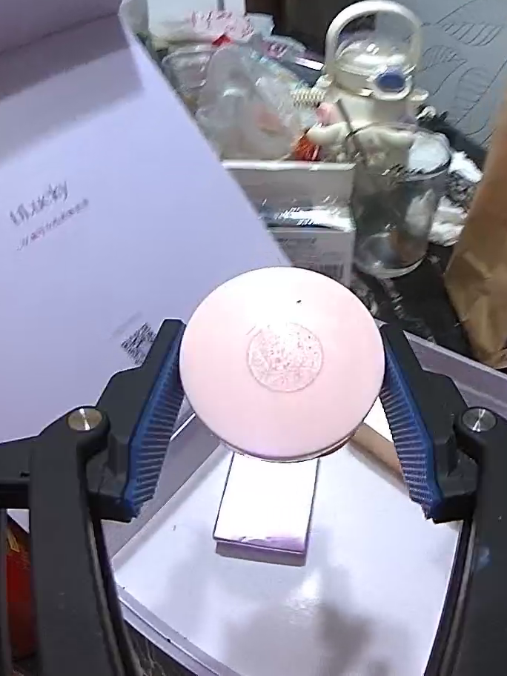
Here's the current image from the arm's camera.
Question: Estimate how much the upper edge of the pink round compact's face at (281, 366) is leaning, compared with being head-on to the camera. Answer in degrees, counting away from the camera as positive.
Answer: 17

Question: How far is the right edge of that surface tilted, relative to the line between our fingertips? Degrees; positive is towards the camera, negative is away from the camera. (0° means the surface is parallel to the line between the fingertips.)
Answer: -1

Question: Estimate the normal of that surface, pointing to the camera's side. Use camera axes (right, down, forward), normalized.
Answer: x=-0.02, y=-0.35, z=-0.94

